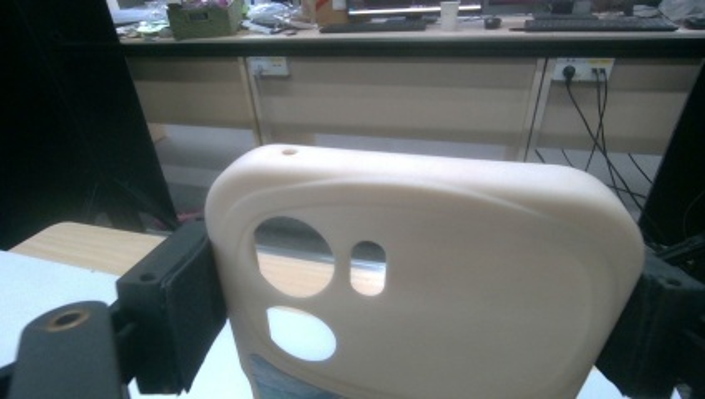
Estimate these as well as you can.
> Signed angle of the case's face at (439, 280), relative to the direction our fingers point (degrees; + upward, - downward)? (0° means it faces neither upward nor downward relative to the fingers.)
-4
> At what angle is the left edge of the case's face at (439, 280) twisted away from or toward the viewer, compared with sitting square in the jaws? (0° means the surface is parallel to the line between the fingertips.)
13 degrees away from the viewer
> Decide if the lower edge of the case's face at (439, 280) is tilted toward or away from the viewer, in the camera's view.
away from the viewer
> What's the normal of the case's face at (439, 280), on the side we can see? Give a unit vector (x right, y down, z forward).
x=-0.21, y=0.37, z=-0.90
